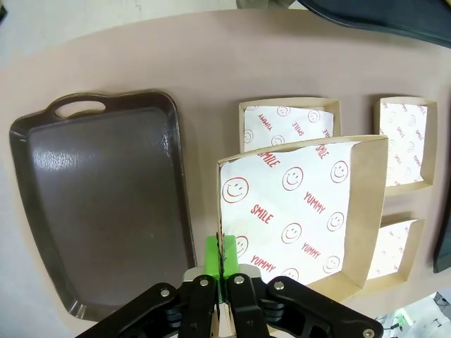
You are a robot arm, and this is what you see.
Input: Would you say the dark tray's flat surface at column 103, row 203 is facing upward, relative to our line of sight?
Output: No.
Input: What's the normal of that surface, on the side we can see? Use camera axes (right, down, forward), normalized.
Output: x=0.02, y=0.24, z=-0.97
